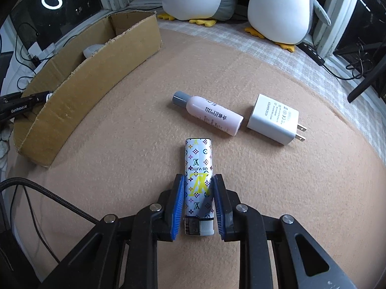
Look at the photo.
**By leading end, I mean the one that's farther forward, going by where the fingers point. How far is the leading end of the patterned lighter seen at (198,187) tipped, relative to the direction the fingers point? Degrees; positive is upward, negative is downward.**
54

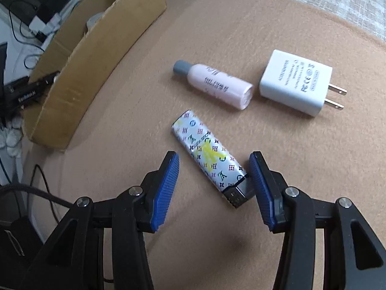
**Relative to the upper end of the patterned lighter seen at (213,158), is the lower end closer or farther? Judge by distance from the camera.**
Closer.

